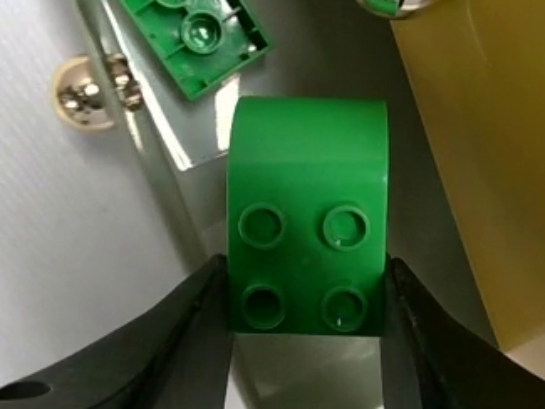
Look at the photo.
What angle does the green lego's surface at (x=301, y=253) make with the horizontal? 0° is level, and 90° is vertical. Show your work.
Normal (right, down, forward): [-0.12, 0.19, -0.97]
Up: [0.12, 0.15, -0.98]
Result: 14 deg
